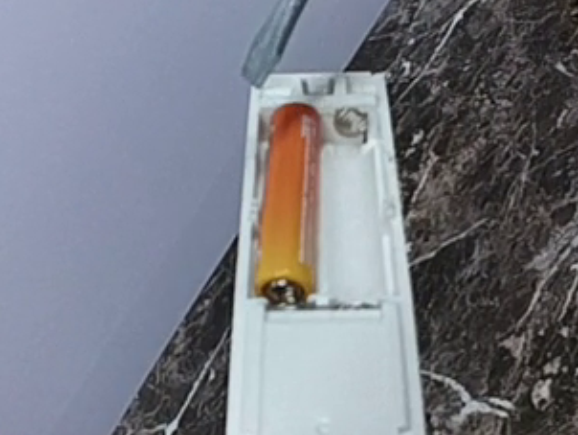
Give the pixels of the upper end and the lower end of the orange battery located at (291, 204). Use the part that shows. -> (300, 104) and (282, 304)
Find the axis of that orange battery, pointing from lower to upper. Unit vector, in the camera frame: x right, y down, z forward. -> [0.07, -0.77, 0.63]
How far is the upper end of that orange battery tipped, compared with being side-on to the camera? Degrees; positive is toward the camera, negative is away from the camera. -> -42
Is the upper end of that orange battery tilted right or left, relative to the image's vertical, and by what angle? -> right by 5°
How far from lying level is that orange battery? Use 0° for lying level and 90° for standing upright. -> 4°
